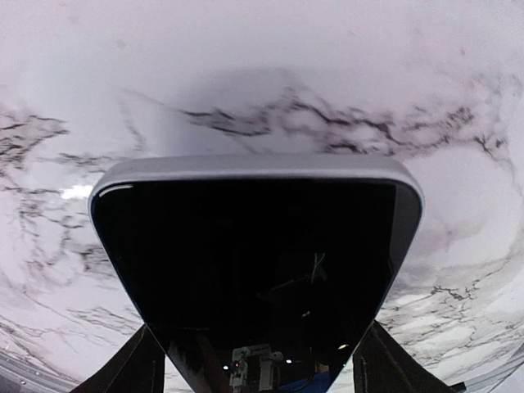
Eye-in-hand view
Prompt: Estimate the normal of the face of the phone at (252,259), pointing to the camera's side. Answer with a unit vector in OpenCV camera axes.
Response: (0.02, 0.57, -0.82)

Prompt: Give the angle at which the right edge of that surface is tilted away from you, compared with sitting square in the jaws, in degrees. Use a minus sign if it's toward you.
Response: 0

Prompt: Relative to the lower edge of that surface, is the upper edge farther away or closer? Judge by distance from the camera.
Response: closer

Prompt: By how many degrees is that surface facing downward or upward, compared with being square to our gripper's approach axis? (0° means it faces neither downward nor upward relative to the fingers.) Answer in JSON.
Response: {"direction": "down", "degrees": 8}

